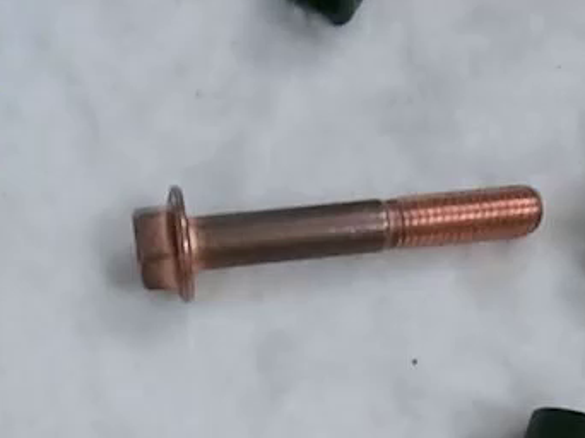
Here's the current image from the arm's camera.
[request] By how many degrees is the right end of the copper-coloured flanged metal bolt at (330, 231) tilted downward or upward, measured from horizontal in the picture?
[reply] 6° up
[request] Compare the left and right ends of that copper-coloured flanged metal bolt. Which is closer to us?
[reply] left
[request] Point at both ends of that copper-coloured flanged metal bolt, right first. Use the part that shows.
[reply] (543, 208) and (135, 251)
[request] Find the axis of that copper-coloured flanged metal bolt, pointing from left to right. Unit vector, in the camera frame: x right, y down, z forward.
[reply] [0.99, -0.09, 0.14]
